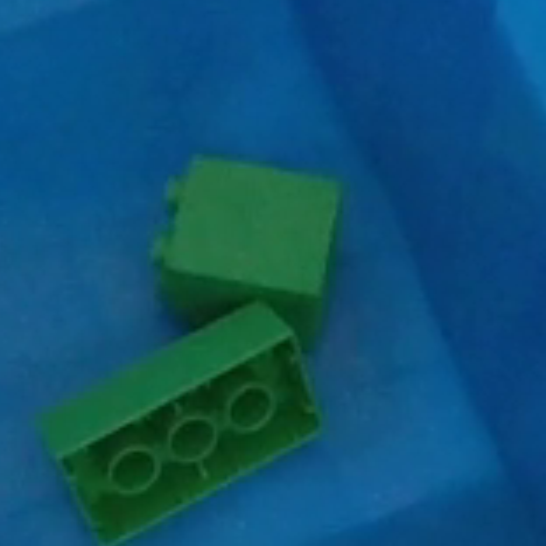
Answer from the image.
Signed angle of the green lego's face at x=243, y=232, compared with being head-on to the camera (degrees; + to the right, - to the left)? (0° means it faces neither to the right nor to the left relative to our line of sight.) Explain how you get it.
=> Normal (right, down, forward): [-0.01, -0.47, -0.88]
Result: -2
